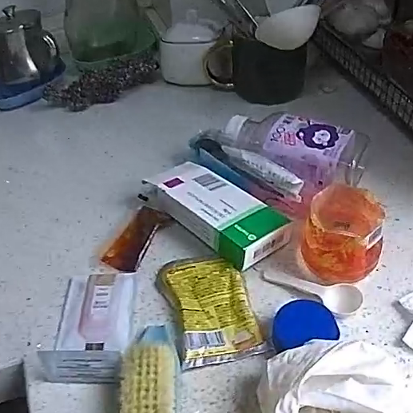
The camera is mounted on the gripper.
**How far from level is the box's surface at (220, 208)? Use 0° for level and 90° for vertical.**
10 deg

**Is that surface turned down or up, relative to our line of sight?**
up

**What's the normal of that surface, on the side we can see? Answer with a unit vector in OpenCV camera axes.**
[0.07, -0.81, -0.59]

